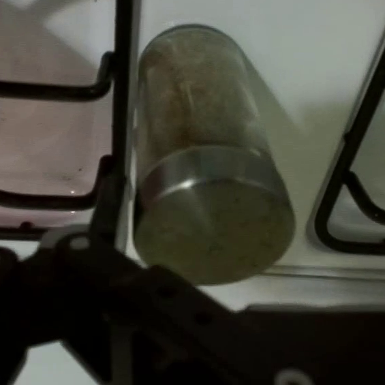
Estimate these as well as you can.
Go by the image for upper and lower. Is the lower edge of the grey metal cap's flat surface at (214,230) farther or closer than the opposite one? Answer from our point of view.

Farther

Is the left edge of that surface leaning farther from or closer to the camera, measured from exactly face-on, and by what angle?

7 degrees closer to the camera

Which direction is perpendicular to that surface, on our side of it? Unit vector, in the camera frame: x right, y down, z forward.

(0.05, 0.64, -0.77)

